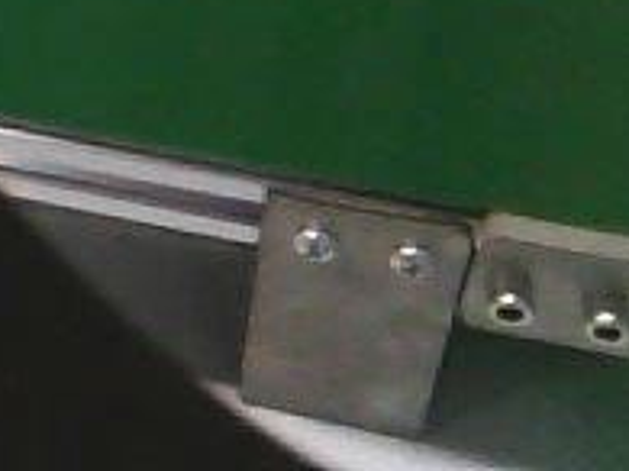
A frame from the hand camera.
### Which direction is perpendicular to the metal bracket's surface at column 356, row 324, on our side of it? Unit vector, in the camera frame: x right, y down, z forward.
[-0.07, 0.82, -0.57]

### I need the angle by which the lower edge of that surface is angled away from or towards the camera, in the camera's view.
away by 57 degrees

